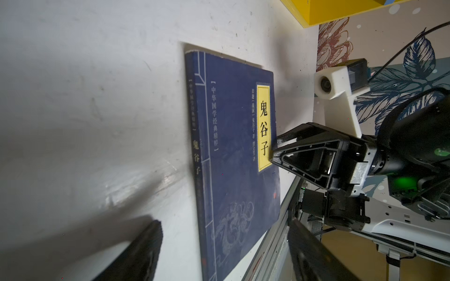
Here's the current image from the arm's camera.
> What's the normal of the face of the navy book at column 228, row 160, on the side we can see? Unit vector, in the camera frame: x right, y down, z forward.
[0.77, 0.09, -0.63]
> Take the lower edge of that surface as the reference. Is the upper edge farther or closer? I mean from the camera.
Closer.
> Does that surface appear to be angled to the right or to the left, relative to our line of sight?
To the right.
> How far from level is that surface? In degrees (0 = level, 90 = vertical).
4 deg.
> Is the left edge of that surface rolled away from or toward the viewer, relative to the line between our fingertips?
Toward the viewer.
